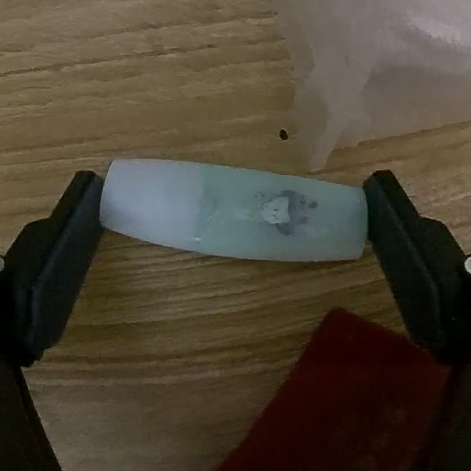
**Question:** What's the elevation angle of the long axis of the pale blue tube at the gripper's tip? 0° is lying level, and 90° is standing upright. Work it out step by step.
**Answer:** Ends: left (101, 195); right (368, 225)
Axis, right to left (right, down, forward): (-0.99, -0.11, -0.03)
Up: (0.02, -0.24, -0.97)
Result: 2 degrees

